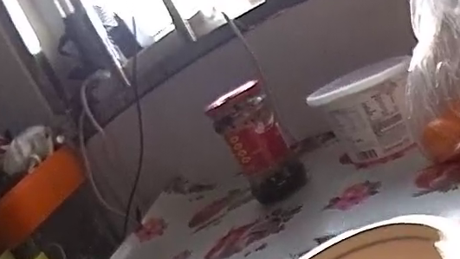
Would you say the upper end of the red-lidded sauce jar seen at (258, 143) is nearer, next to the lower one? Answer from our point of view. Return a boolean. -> true
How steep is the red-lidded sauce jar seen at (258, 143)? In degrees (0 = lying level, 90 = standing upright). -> 88°
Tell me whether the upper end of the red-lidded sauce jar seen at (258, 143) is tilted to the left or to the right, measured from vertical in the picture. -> to the left
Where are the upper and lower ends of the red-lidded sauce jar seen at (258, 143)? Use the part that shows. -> (230, 90) and (287, 196)
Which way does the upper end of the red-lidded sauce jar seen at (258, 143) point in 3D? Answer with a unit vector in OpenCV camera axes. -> x=-0.49, y=-0.86, z=-0.12
